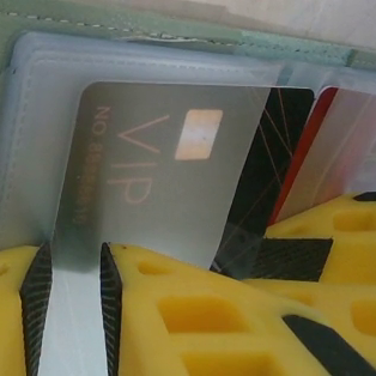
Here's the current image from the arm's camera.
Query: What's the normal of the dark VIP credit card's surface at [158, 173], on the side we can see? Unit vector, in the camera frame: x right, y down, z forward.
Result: x=0.60, y=0.49, z=-0.64
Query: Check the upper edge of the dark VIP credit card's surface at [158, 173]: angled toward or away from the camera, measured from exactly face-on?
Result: toward the camera
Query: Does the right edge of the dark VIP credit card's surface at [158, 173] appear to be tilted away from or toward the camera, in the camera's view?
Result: away from the camera
